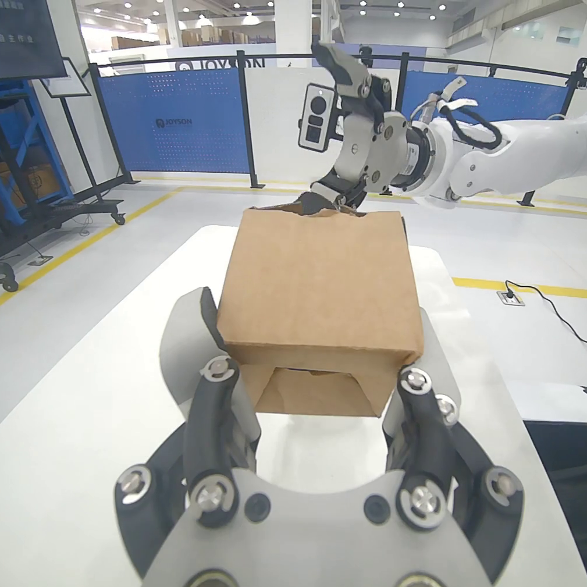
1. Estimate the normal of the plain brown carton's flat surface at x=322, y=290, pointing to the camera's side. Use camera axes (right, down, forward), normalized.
(-0.07, -0.61, -0.79)
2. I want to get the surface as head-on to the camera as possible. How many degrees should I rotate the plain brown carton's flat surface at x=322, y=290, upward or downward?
Turn it down by 38 degrees
